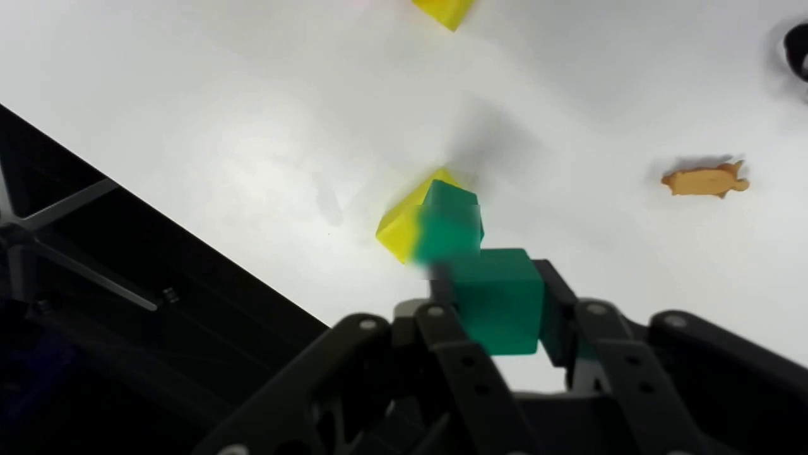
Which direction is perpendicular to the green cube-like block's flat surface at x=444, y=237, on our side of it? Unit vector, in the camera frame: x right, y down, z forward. [-0.10, 0.34, -0.93]
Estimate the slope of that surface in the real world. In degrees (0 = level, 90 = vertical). 4°.
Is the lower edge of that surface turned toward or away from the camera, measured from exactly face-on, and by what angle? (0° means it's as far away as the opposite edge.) Away by 21°.
